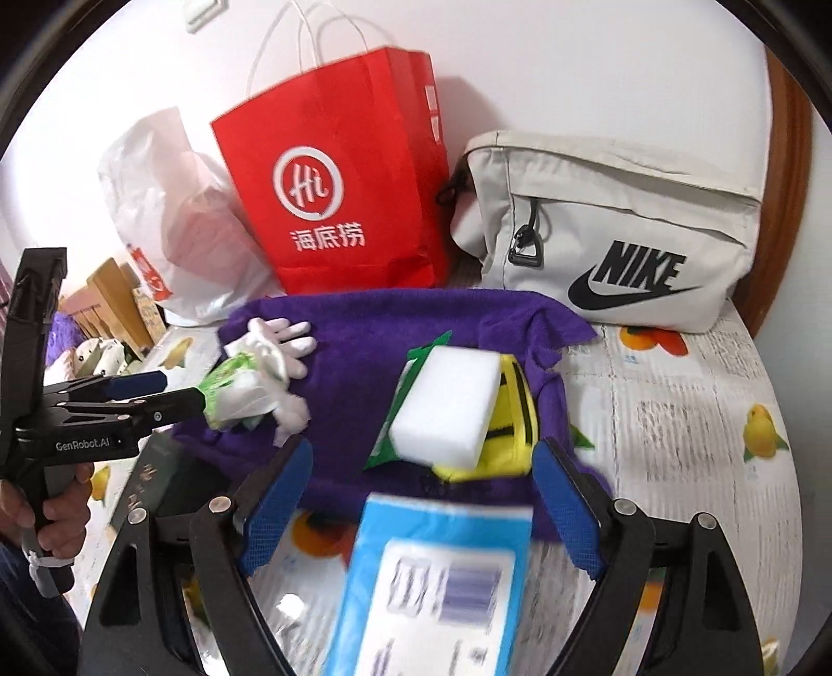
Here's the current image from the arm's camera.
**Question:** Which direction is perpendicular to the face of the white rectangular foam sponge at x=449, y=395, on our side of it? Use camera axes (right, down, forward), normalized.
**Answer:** [-0.18, -0.79, -0.59]

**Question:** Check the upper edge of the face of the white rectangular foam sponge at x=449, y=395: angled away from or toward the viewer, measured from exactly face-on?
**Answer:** away from the viewer

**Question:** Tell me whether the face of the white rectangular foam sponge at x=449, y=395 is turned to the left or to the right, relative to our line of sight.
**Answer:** to the left

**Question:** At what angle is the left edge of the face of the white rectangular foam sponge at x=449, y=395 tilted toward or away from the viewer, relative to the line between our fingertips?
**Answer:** 10° away from the viewer

